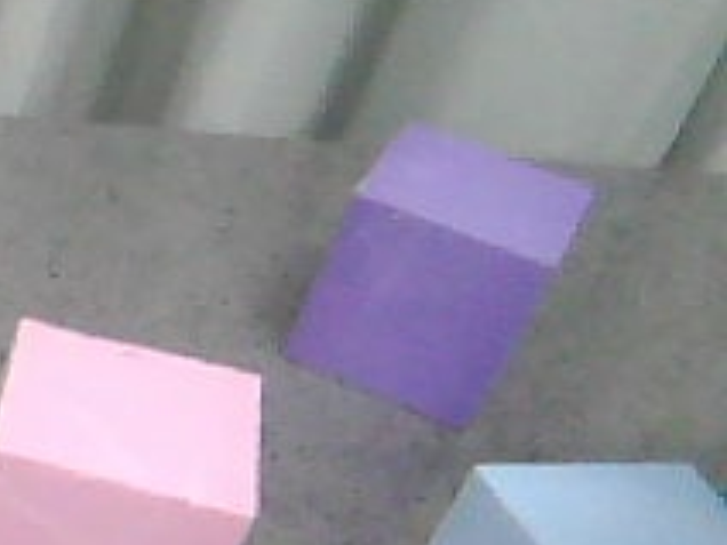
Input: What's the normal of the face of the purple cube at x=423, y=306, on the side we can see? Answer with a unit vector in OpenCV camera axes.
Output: (-0.26, 0.38, -0.89)
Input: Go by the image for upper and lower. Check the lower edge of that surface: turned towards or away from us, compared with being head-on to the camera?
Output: away from us
